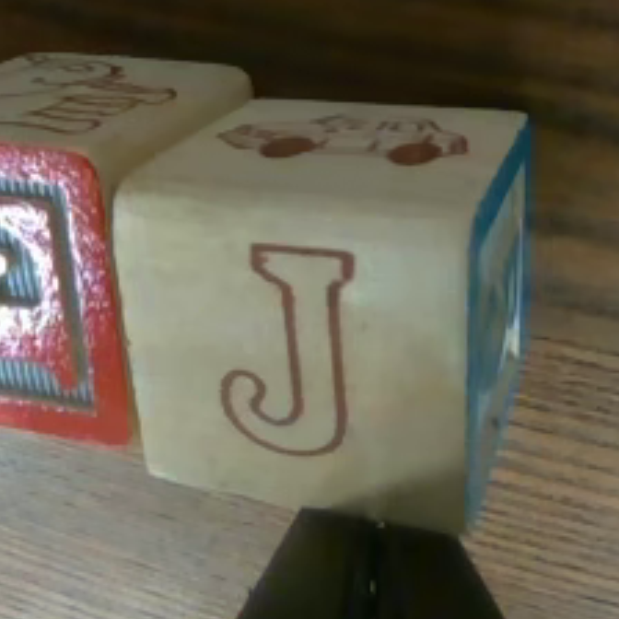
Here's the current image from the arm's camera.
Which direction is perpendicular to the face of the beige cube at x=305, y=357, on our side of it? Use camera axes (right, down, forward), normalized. [-0.32, 0.46, -0.83]
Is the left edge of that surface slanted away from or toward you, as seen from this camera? Away.
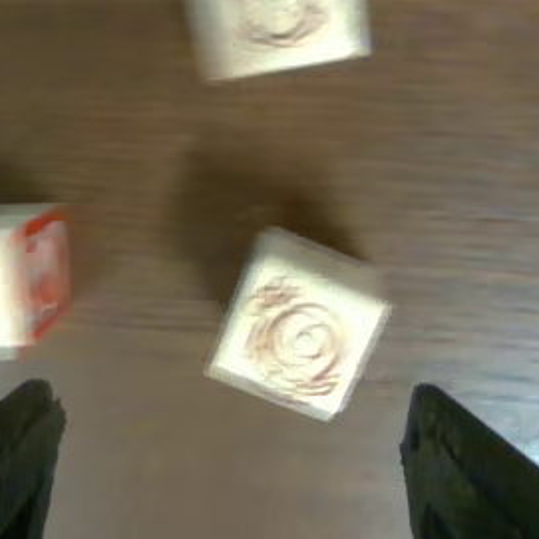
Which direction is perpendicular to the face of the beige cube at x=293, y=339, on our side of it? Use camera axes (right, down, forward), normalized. [-0.07, 0.33, -0.94]
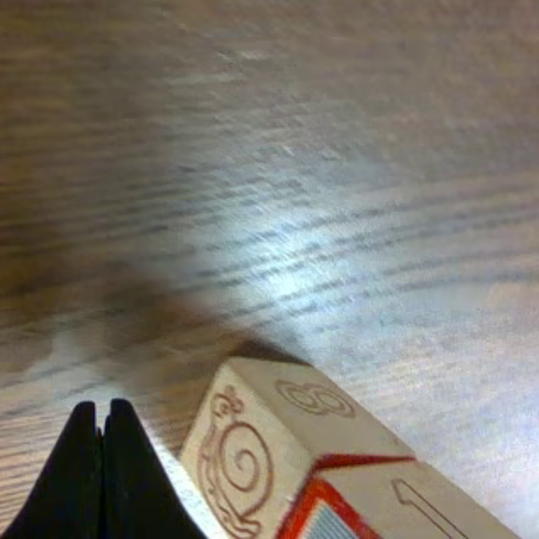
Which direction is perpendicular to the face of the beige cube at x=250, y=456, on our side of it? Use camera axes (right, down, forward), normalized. [-0.76, -0.16, -0.63]
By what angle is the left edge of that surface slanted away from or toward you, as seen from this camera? 51° away.
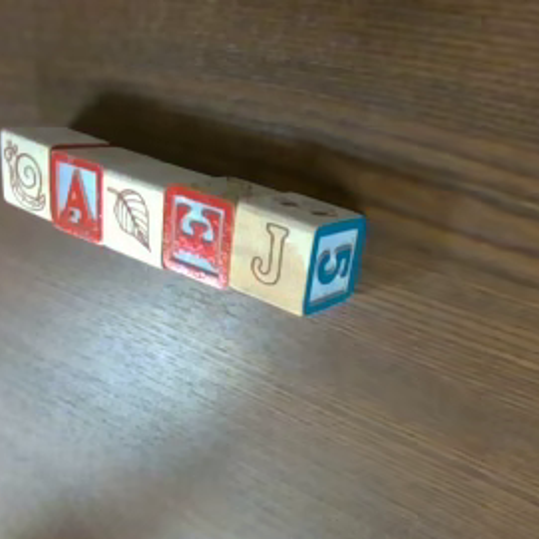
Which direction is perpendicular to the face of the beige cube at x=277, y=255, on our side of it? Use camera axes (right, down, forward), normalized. [-0.60, 0.19, -0.77]
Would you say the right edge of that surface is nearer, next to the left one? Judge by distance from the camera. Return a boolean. True
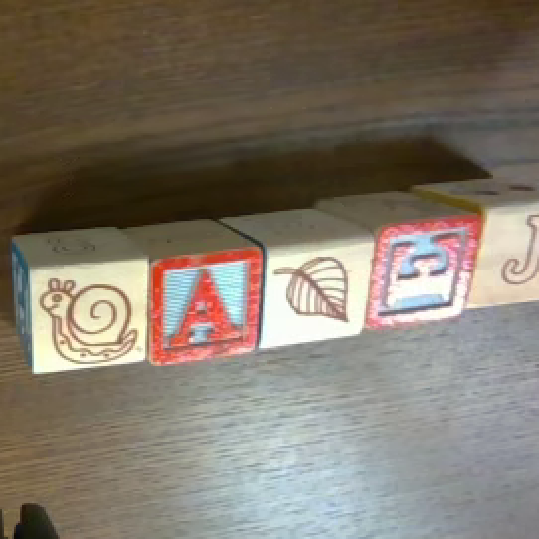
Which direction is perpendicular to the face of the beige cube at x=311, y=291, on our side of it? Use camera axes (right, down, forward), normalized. [0.48, 0.31, -0.82]
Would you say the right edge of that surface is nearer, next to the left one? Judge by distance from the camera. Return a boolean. False
